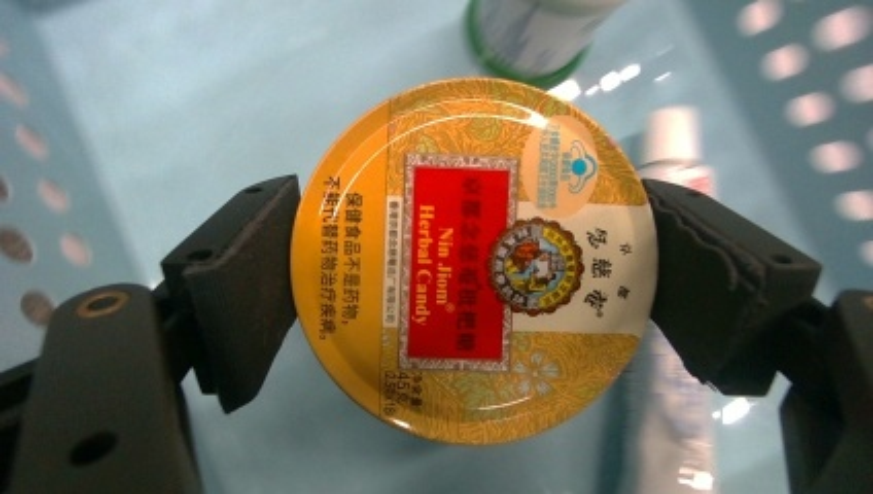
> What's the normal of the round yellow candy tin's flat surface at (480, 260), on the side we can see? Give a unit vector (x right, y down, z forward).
x=0.02, y=0.02, z=-1.00
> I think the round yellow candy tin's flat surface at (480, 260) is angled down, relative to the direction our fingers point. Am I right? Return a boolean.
false
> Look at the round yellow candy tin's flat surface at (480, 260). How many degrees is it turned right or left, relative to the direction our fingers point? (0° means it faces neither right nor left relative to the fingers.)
right by 1 deg
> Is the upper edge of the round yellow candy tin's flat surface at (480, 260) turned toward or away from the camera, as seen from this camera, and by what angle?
toward by 3 deg
